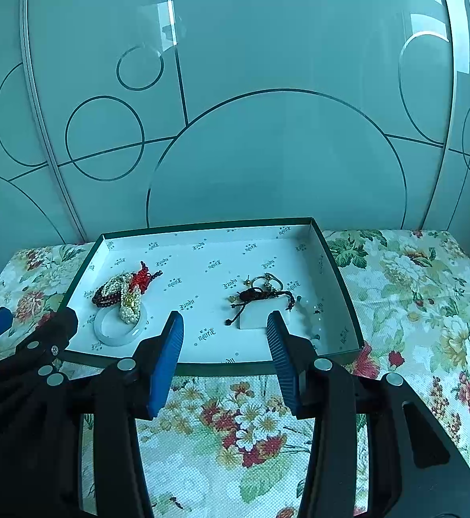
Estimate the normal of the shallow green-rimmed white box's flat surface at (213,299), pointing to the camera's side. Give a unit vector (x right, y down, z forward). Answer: [-0.07, -0.74, -0.67]
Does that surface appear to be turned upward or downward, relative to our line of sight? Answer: Up
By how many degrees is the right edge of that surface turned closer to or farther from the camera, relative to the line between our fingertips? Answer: 5° closer
